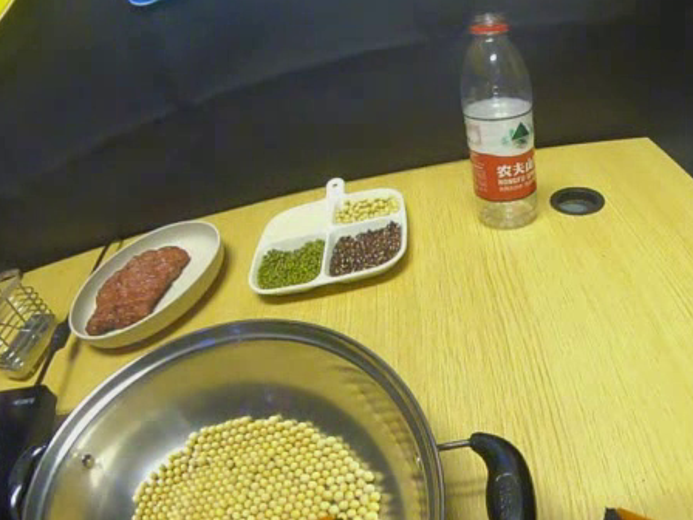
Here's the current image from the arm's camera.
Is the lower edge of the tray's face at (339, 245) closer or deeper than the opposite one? Closer.
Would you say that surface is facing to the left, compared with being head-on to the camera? Yes.
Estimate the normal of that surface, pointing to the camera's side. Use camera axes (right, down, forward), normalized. [-0.31, -0.77, -0.56]
